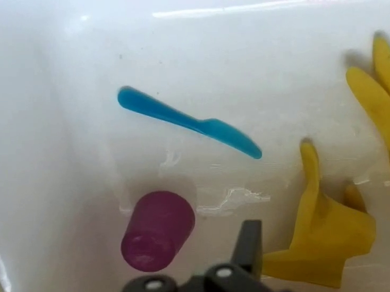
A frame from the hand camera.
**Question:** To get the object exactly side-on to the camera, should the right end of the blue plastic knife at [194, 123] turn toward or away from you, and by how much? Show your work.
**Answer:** Ends: right [264, 149]; left [117, 94]
Axis, left to right (right, down, forward): (0.94, 0.34, -0.04)
Result: Turn it away from me by 4 deg

